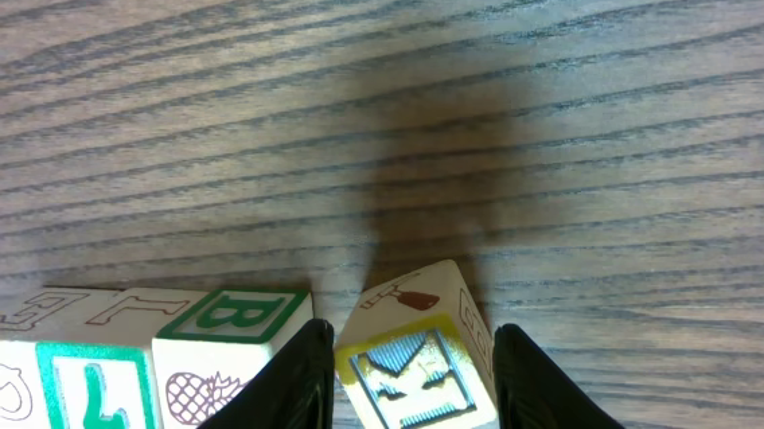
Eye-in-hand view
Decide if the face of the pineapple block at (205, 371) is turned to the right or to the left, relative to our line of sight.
Left

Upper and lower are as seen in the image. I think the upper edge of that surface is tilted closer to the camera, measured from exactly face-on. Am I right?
Yes

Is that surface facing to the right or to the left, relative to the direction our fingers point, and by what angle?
5° left

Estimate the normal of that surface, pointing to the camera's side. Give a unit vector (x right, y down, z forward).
x=-0.19, y=0.22, z=-0.96

